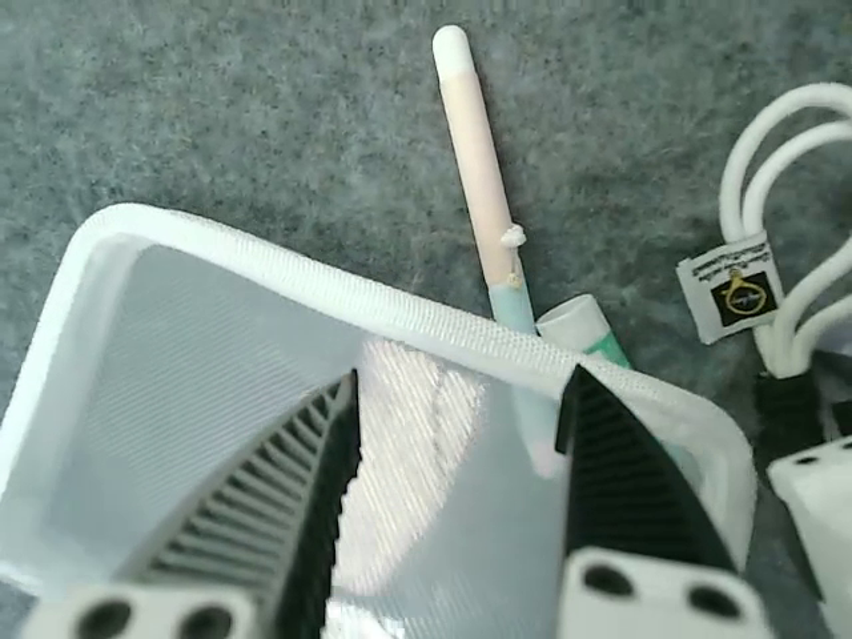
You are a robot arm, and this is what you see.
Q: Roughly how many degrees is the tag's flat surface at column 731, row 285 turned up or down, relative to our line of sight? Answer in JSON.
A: {"direction": "down", "degrees": 3}
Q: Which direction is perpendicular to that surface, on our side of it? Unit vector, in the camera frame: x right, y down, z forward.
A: [-0.07, 0.10, -0.99]
